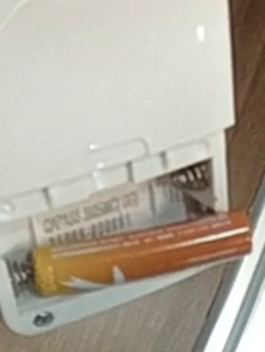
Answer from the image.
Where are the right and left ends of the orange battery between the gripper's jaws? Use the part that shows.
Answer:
(252, 228) and (33, 275)
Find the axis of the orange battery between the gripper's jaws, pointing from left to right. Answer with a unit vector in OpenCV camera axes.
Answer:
(0.94, -0.17, 0.29)
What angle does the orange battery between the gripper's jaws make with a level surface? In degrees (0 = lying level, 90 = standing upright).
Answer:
10 deg
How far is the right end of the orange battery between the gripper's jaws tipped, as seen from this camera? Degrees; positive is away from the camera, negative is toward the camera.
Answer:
17
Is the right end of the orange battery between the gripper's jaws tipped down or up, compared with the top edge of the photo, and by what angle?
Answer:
12 deg up
